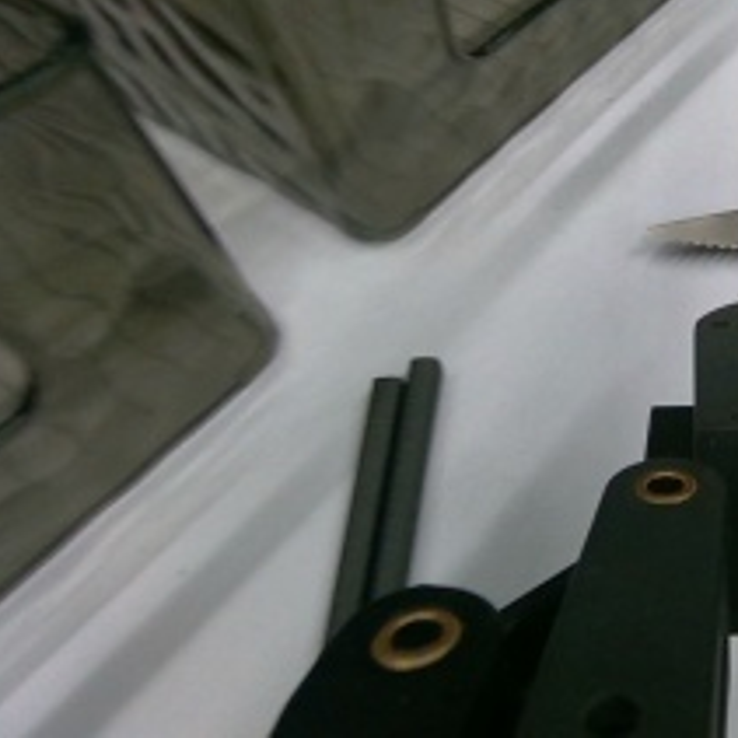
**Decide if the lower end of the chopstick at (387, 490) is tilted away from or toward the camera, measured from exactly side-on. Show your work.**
Ends: lower (359, 636); upper (414, 355)
Axis, upper to lower (right, down, forward): [-0.18, 0.89, -0.42]
Result: Toward the camera.

